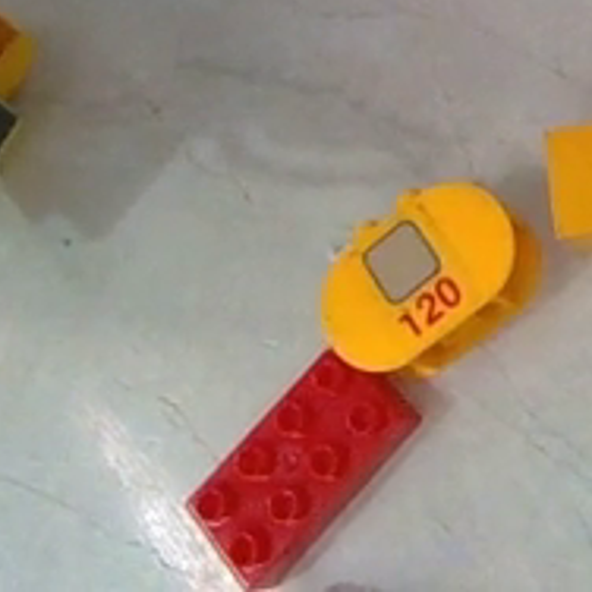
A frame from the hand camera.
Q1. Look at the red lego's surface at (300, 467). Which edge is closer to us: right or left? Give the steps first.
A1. Normal (right, down, forward): x=-0.39, y=-0.12, z=-0.91
Result: Right

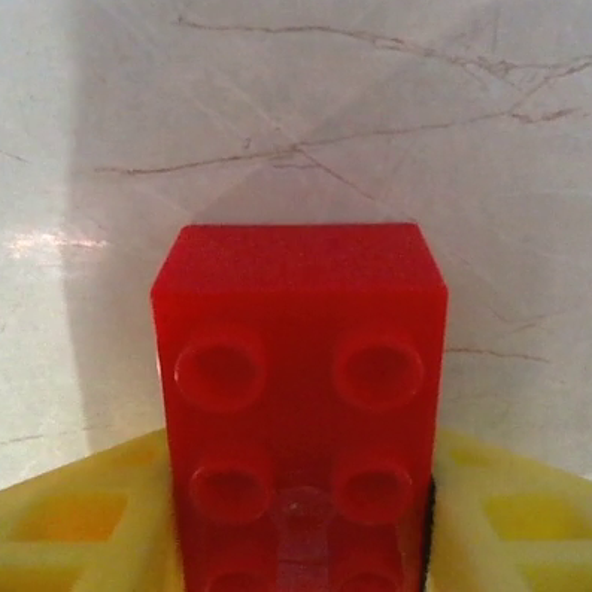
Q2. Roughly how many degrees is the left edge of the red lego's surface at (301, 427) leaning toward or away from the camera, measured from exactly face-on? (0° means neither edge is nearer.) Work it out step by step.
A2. Normal (right, down, forward): x=-0.01, y=0.44, z=-0.90
Result: 0 degrees

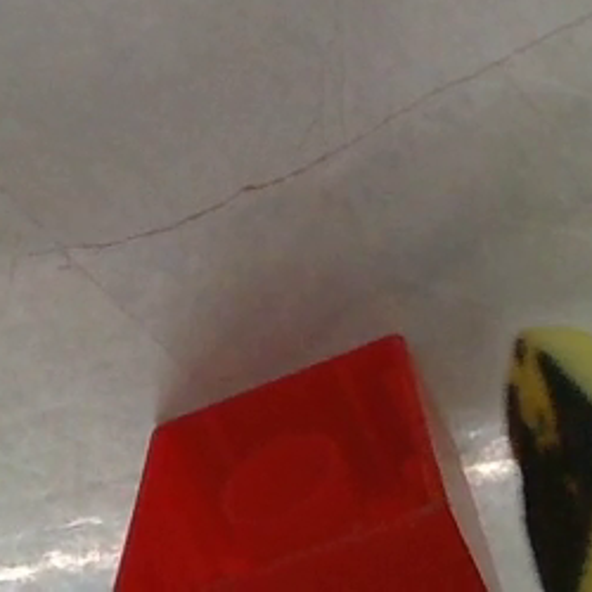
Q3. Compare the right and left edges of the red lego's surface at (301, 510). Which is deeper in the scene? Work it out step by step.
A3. Normal (right, down, forward): x=-0.39, y=-0.84, z=-0.37
Result: Left

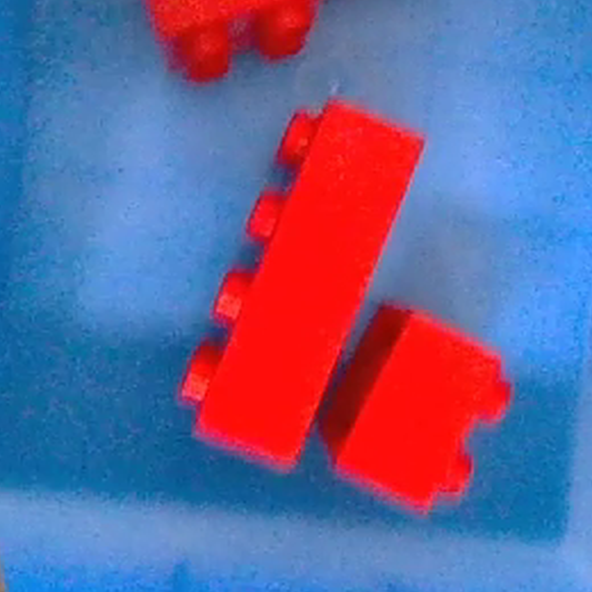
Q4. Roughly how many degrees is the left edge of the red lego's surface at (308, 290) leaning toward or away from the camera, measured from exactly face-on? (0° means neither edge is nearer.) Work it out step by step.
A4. Normal (right, down, forward): x=0.08, y=0.05, z=-1.00
Result: Toward by 5 degrees

